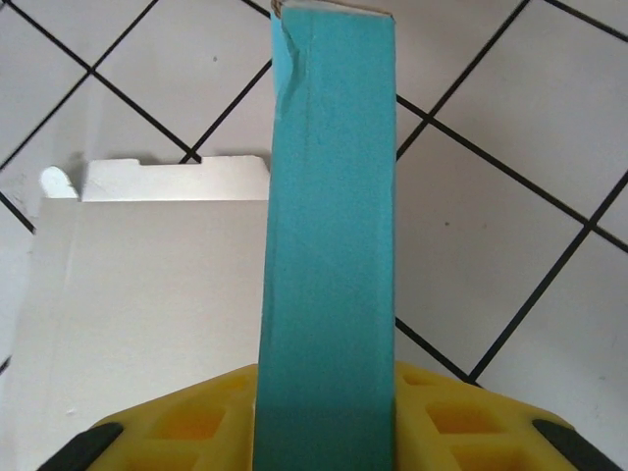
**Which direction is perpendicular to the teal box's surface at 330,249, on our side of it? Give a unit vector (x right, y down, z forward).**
(0.06, -0.18, -0.98)

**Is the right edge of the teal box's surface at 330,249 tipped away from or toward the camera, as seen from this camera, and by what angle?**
6 degrees away from the camera

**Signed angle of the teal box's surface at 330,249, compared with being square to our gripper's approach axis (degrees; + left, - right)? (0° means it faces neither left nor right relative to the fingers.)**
-5

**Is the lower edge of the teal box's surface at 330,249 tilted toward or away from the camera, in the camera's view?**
Toward the camera

